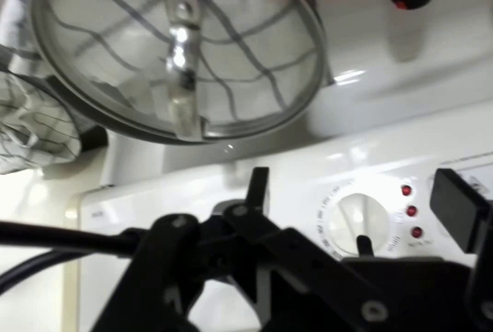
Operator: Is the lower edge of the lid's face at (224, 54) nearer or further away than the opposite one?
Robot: Further away
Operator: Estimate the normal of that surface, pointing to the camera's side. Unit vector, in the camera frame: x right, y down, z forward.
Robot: x=0.02, y=0.86, z=-0.50
